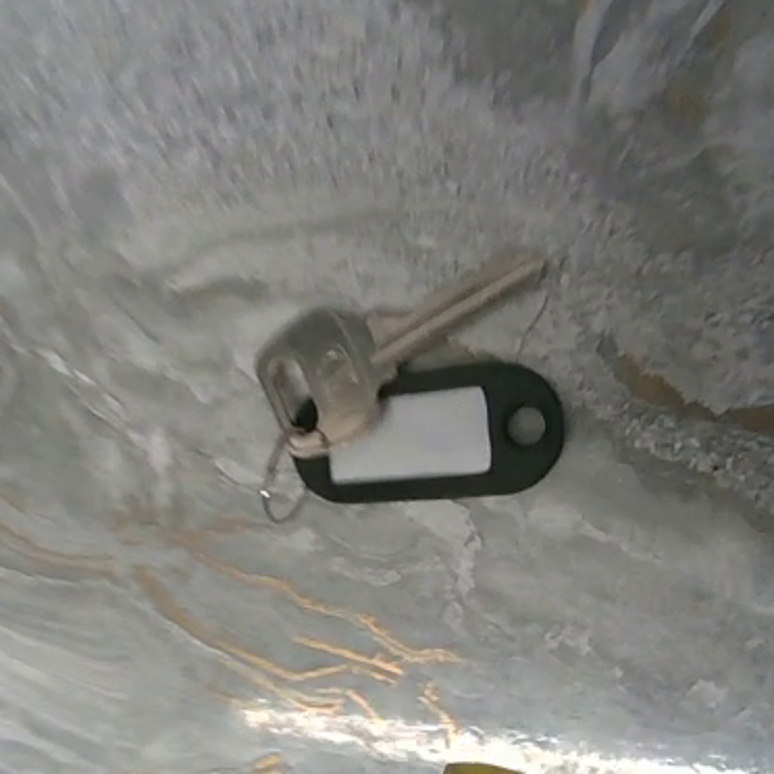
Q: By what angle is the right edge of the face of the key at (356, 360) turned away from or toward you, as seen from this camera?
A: Toward by 23°
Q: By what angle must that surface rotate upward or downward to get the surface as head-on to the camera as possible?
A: Turn it up by 2°
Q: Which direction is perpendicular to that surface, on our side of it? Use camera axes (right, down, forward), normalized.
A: (-0.35, 0.06, -0.93)
